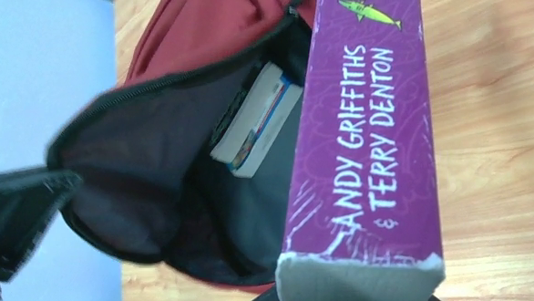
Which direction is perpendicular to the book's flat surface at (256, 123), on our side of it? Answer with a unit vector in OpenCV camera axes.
(0.15, 0.44, -0.88)

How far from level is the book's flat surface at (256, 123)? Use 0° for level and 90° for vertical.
67°

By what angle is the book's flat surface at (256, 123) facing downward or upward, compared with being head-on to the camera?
23° down

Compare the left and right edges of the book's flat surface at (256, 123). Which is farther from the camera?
right

